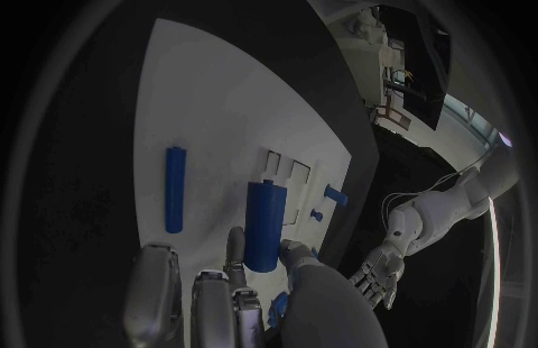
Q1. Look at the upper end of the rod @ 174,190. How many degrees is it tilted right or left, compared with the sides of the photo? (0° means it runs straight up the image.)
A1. Right by 1°

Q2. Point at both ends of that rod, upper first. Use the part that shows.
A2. 176,147 and 174,233

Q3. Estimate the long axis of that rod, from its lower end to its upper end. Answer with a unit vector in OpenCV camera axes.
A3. (0.25, -0.97, -0.07)

